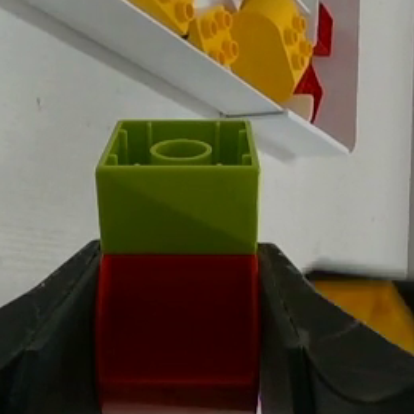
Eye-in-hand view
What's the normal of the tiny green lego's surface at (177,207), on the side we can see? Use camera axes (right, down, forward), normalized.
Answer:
x=0.02, y=0.37, z=-0.93
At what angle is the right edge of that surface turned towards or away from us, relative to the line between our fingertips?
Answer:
2° away.
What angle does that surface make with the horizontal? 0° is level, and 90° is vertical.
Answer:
61°.
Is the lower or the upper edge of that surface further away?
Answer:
Lower.
